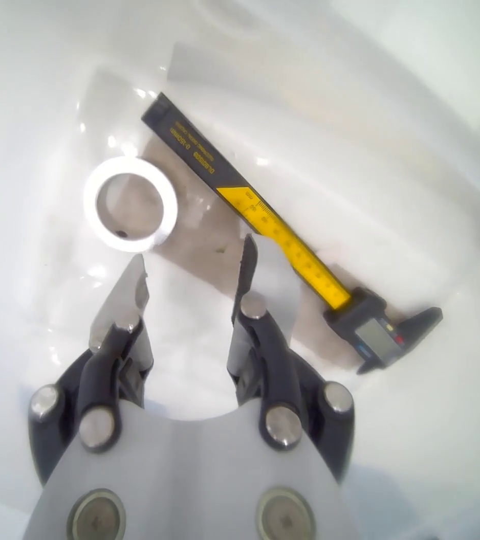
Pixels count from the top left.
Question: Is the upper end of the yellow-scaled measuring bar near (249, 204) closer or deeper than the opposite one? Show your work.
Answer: Ends: upper (149, 106); lower (346, 303)
Axis, lower to upper (right, down, forward): x=-0.68, y=-0.61, z=-0.40
Result: closer

